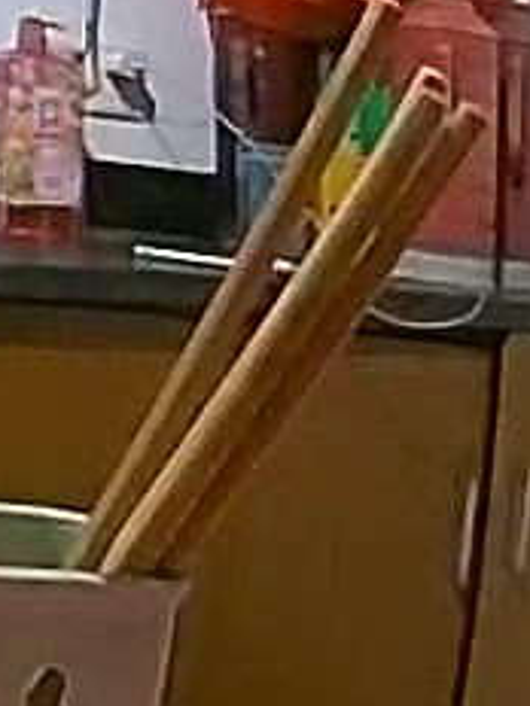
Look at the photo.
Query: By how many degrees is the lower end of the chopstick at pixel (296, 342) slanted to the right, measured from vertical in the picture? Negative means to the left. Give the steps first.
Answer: Ends: lower (121, 588); upper (459, 92)
Result: -34
